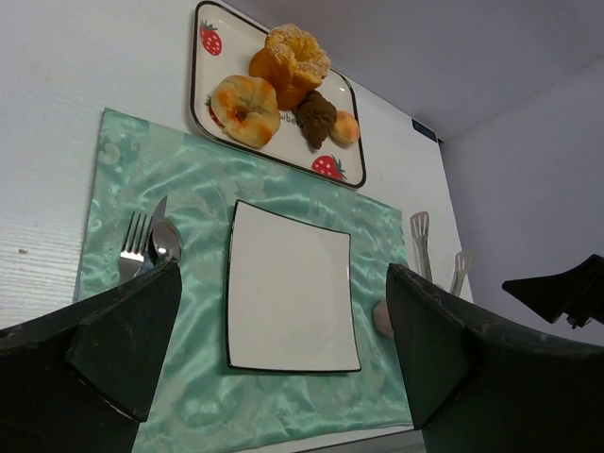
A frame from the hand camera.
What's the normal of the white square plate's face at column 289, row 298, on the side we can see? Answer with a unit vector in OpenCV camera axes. [0.61, -0.33, -0.72]
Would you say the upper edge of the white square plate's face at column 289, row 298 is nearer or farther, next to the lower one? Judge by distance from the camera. Farther
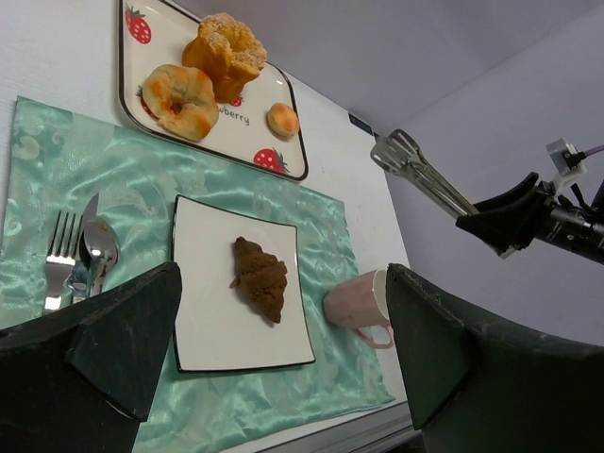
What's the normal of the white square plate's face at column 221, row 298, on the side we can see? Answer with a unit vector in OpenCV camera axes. [0.69, -0.37, -0.62]
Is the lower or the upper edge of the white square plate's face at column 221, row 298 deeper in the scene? The upper edge
